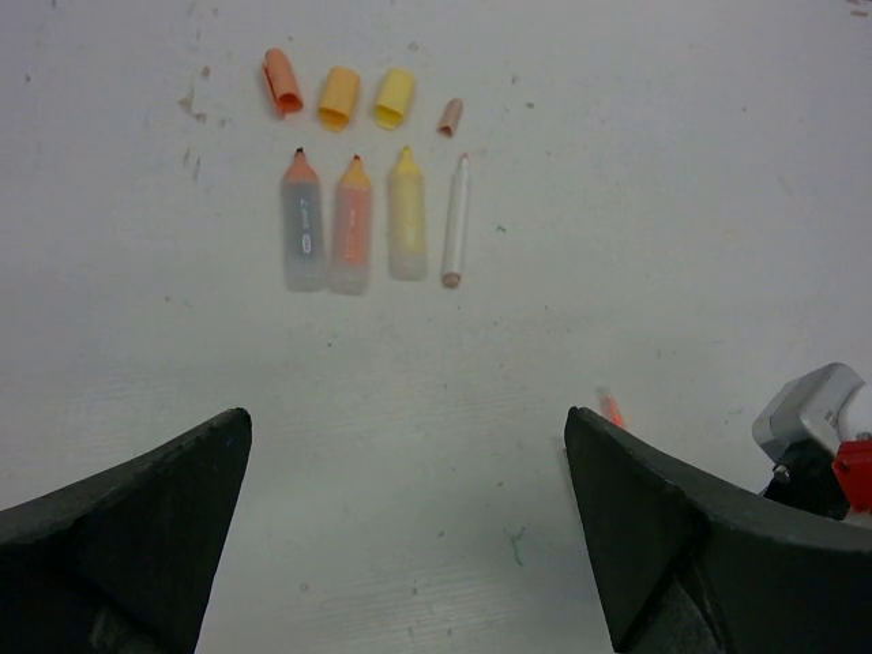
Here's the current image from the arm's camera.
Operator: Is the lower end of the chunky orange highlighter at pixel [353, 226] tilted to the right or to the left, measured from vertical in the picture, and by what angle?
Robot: Left by 4°.
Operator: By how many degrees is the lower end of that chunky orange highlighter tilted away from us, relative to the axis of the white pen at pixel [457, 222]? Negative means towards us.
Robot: 4
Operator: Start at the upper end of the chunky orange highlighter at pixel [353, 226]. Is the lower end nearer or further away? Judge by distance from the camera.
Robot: Nearer.
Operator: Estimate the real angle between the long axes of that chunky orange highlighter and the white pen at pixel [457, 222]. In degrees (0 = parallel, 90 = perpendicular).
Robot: 8°.
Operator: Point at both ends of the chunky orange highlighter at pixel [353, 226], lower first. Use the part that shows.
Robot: [348, 293] and [357, 156]
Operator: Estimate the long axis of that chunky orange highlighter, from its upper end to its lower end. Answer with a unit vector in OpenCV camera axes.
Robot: [-0.01, 0.96, -0.29]
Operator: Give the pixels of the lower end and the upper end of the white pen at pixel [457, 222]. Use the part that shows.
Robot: [449, 288] and [464, 153]
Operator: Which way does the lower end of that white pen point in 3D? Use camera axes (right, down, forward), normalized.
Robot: [-0.11, 0.92, -0.37]
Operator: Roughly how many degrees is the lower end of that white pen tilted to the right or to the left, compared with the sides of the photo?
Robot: Left by 6°.
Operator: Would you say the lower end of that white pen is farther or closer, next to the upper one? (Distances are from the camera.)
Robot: Closer.
